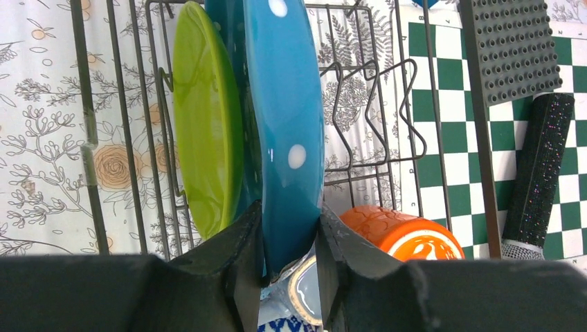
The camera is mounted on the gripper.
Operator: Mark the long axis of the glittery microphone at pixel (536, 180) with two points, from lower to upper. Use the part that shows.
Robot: (518, 262) and (555, 93)
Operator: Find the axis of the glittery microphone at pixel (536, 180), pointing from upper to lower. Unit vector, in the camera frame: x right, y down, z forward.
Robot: [-0.32, 0.94, -0.14]
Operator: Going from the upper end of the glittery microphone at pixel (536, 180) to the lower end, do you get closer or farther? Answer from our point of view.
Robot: closer
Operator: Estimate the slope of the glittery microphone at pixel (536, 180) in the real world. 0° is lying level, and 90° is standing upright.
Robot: 2 deg
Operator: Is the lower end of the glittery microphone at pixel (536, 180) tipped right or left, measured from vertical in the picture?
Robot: left
